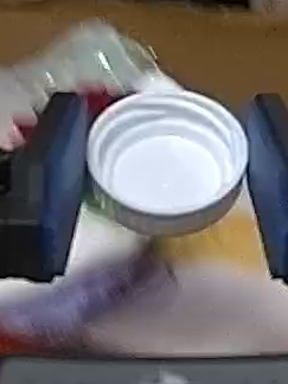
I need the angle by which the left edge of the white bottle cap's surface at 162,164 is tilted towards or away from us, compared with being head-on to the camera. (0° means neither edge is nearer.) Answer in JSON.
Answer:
{"direction": "towards", "degrees": 5}
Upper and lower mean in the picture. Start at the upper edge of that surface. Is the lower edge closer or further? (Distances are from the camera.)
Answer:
closer
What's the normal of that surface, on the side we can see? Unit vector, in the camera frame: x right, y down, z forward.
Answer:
x=0.06, y=-0.35, z=-0.93
